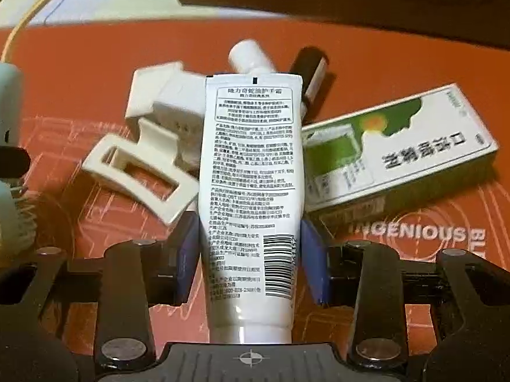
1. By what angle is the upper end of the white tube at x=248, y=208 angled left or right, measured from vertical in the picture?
0 degrees
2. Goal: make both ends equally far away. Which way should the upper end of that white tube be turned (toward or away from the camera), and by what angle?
Turn it 22 degrees toward the camera
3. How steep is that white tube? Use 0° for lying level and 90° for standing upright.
9 degrees
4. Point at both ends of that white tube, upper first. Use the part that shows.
x=248, y=72 and x=248, y=344
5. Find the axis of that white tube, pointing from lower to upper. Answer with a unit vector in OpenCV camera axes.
[-0.01, -0.93, 0.38]
